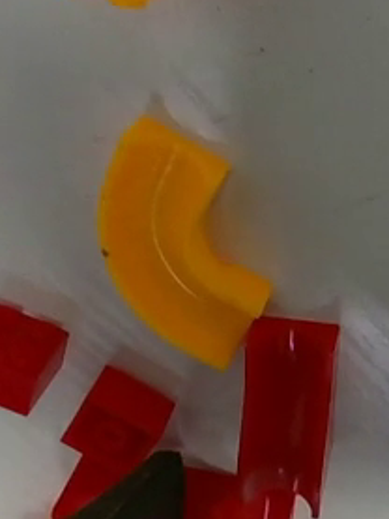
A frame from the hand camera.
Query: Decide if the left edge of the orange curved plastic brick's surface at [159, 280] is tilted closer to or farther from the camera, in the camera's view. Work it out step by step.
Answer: Normal (right, down, forward): (-0.11, 0.40, -0.91)
Result: Farther
